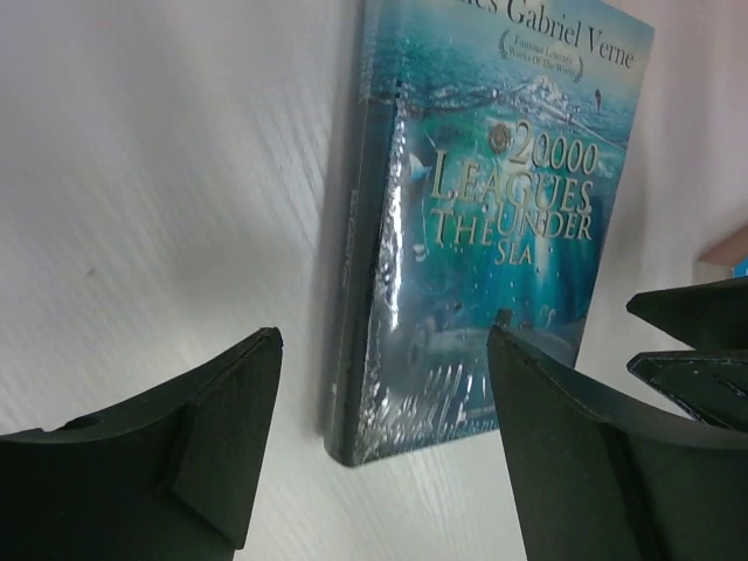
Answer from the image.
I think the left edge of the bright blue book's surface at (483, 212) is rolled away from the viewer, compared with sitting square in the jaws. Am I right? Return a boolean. False
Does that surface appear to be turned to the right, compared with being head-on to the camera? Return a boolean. True
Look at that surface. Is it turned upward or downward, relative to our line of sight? Down
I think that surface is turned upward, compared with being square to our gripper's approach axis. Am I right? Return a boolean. True
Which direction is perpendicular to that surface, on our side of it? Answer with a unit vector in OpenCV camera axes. (0.49, 0.26, -0.83)
